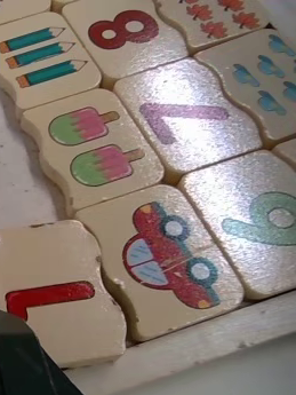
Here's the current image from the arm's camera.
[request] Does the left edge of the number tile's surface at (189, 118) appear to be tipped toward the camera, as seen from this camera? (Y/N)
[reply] Y
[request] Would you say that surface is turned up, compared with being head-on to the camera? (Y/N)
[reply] Y
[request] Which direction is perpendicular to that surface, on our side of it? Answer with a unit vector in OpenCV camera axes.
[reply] (0.30, -0.54, -0.79)
